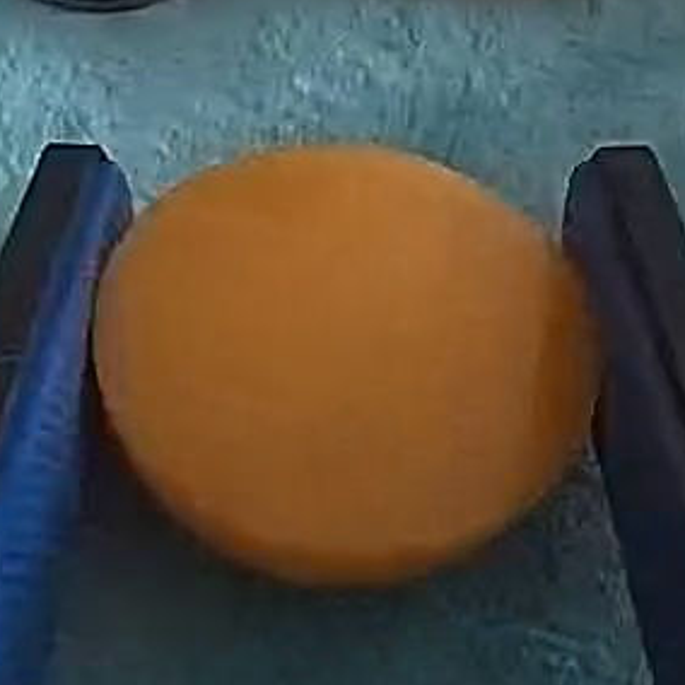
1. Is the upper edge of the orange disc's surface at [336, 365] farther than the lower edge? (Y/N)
Y
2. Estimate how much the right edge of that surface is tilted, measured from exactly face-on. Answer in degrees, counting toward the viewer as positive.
-2
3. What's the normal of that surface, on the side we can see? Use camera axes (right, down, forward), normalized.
[0.04, -0.41, -0.91]
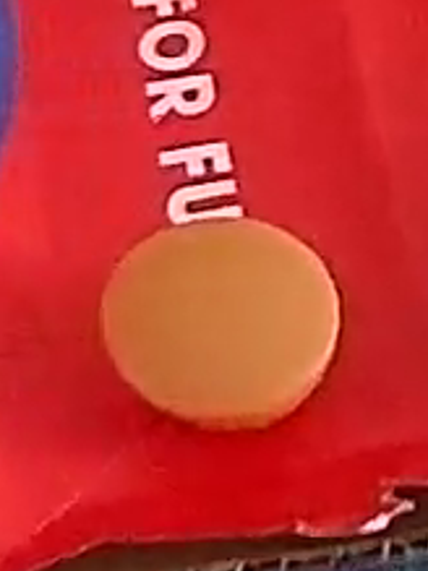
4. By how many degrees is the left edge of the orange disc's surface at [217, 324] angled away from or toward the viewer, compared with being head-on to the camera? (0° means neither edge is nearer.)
Away from the viewer by 7 degrees.
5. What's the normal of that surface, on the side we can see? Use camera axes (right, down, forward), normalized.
[-0.11, -0.49, -0.87]
